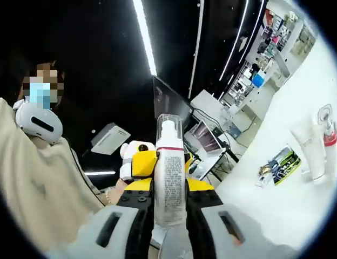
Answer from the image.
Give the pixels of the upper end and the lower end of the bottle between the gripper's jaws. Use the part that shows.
169,114 and 169,227
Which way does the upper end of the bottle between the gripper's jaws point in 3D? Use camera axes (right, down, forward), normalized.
[0.01, -0.87, 0.49]
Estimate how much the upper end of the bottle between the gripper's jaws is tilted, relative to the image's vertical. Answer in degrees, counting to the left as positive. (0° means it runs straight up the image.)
0
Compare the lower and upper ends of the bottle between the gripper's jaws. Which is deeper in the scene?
Upper
